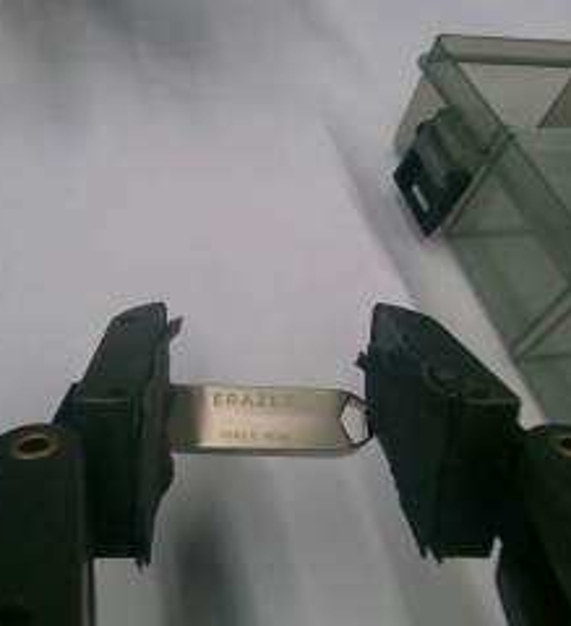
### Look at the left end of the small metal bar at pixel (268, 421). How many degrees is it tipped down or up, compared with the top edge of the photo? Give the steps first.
Ends: left (170, 417); right (368, 426)
Result: 3° up

